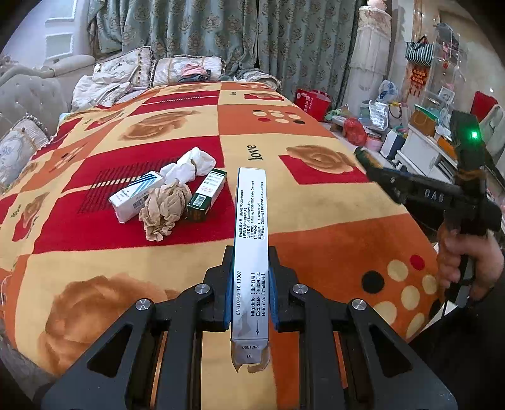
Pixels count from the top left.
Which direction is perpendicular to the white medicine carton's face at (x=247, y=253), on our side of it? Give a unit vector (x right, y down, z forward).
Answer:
[0.18, -0.53, -0.83]
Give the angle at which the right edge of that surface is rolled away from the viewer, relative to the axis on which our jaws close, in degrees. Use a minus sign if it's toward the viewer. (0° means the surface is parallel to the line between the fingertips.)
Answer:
9
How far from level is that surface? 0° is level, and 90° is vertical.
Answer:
14 degrees
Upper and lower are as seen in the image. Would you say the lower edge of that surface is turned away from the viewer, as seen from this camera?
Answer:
no
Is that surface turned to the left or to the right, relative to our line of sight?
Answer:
right
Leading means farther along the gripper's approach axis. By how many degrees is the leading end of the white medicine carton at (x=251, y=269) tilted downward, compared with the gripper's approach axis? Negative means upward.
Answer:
-42
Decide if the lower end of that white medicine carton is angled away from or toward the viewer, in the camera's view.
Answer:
toward
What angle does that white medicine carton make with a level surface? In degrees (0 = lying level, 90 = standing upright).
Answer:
14 degrees
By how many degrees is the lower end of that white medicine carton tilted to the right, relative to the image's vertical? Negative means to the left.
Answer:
-2
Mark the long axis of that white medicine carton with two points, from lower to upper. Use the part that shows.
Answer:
(x=248, y=369) and (x=253, y=167)
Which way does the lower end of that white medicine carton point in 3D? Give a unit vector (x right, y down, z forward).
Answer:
[-0.02, 0.84, -0.54]
